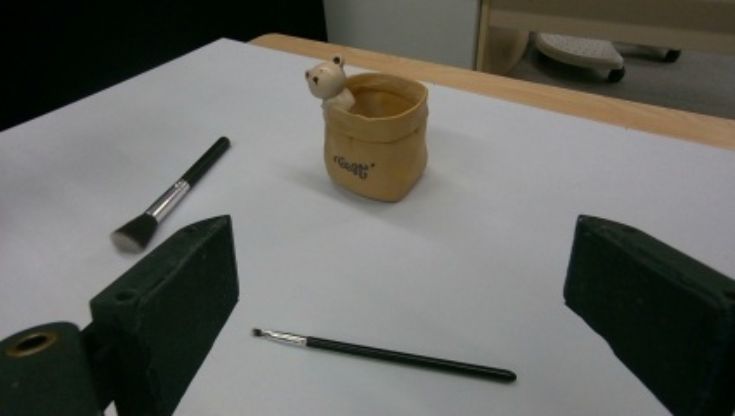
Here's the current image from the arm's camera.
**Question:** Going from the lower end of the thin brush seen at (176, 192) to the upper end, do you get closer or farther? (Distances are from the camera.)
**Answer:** farther

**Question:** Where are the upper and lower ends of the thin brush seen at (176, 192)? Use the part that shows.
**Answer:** (227, 139) and (120, 250)

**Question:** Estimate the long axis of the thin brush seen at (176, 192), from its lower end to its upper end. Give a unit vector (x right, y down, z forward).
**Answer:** x=0.24, y=-0.66, z=0.71

